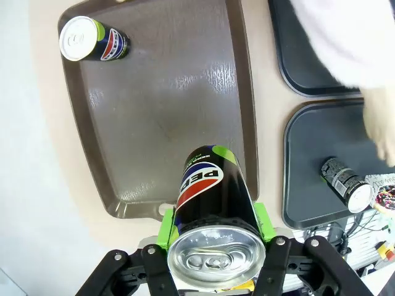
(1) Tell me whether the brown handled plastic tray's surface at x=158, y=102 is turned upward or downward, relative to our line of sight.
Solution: Downward.
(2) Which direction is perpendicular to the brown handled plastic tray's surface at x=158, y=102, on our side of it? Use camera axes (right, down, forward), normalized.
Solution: [-0.02, 0.36, -0.93]
